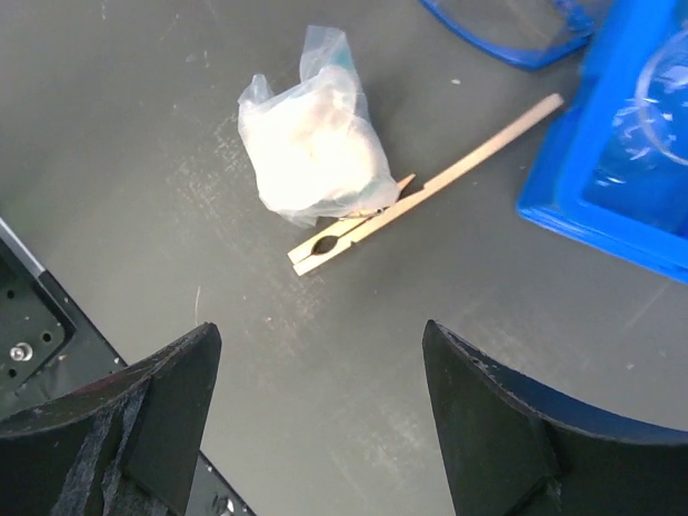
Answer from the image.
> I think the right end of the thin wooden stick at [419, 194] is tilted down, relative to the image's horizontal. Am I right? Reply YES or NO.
NO
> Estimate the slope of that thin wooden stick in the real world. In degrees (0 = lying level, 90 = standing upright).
2°
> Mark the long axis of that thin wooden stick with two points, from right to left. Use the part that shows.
[563, 100] and [298, 274]
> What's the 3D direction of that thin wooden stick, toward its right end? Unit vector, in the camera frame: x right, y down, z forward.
(0.83, -0.54, -0.13)
